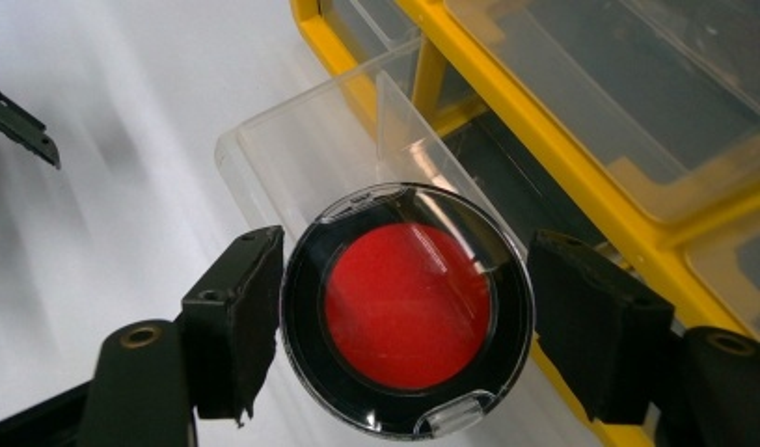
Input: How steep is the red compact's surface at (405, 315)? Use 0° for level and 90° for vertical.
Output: 6°
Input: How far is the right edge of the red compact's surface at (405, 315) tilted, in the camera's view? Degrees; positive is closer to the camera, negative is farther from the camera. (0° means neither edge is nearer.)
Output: -5
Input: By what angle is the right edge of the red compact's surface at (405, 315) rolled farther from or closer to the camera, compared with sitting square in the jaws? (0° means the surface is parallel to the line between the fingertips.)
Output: 1° closer
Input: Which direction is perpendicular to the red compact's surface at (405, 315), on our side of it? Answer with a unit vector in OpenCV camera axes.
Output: x=0.02, y=-0.27, z=-0.96
